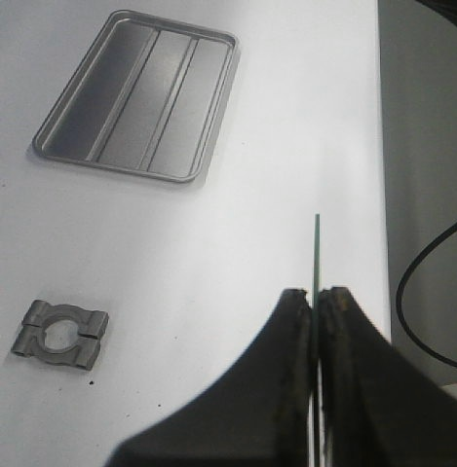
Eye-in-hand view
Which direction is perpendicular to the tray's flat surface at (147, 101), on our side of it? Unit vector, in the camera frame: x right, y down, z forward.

[0.06, -0.56, -0.83]

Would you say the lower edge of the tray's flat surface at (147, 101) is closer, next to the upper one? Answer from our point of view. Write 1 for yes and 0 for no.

1

